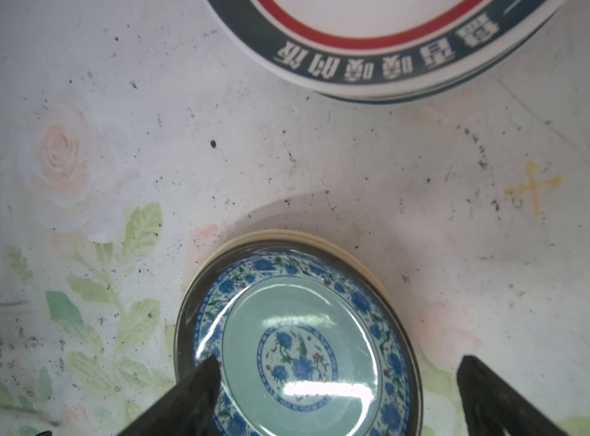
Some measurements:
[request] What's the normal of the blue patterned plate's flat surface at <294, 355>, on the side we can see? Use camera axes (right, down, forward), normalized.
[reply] x=-0.44, y=0.06, z=-0.90
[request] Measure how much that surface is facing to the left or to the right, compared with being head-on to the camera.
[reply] left by 29°
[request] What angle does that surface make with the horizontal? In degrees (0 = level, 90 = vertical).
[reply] 4°
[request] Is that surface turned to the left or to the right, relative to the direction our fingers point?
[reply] left
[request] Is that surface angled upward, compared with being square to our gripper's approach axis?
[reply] yes
